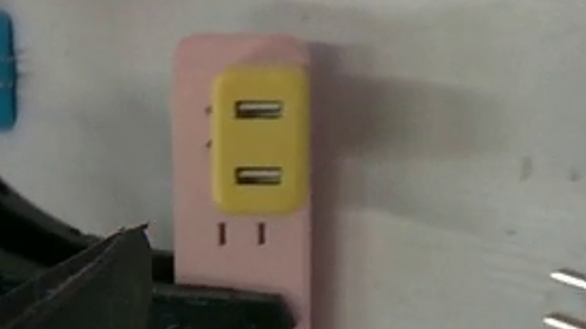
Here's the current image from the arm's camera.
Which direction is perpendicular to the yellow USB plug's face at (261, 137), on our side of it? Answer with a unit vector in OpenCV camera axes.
[-0.07, 0.13, -0.99]
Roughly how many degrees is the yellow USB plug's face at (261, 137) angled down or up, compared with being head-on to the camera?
6° down.
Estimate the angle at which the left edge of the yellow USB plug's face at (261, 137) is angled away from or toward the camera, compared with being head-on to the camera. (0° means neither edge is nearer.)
6° away.
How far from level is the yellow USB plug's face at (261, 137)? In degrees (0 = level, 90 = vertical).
42°.
